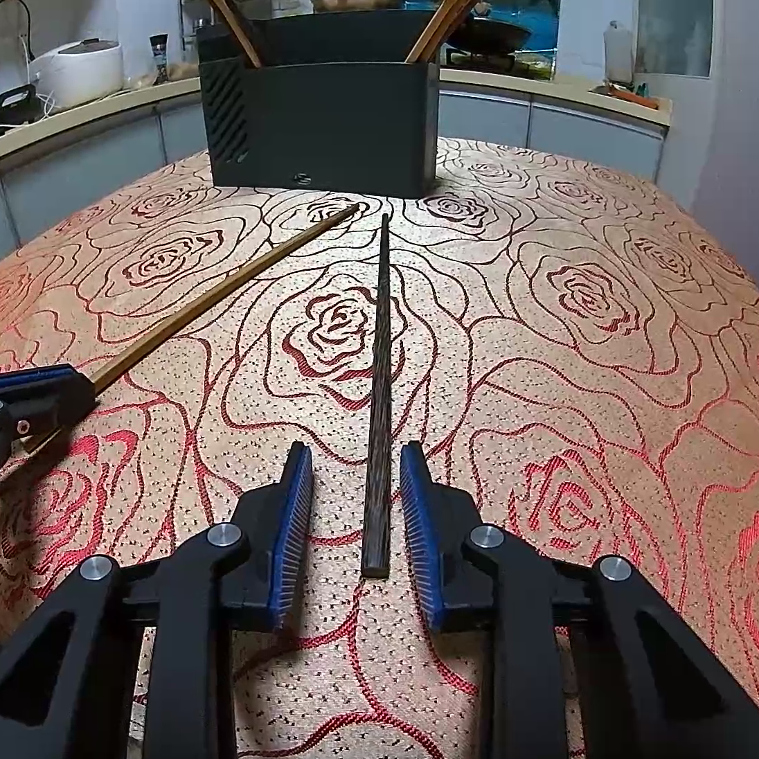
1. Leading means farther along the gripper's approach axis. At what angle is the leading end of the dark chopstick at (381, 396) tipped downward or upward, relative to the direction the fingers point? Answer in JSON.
{"direction": "up", "degrees": 24}
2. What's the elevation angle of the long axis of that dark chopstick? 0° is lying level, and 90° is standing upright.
0 deg
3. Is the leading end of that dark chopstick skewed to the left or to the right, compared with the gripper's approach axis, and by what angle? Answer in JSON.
{"direction": "right", "degrees": 4}
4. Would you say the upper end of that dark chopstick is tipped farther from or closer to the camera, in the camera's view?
farther
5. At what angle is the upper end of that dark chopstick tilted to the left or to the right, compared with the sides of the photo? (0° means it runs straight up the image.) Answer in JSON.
{"direction": "right", "degrees": 2}
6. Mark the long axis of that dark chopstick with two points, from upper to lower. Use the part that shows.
(384, 214) and (374, 578)
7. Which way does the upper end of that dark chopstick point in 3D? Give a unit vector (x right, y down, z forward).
x=0.02, y=-0.67, z=0.74
